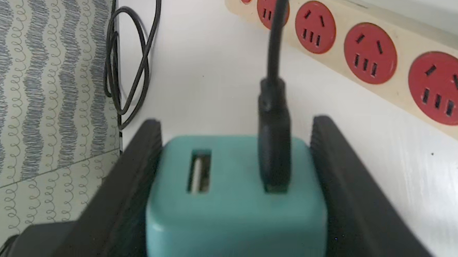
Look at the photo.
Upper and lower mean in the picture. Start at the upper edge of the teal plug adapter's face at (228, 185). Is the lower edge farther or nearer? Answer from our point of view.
nearer
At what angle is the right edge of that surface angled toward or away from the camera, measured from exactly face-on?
toward the camera by 1 degree
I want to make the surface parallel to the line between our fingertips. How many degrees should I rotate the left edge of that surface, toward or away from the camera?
turn it toward the camera by 1 degree
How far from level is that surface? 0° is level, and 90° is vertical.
77 degrees
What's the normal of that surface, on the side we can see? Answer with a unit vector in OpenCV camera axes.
[-0.02, -0.76, -0.65]
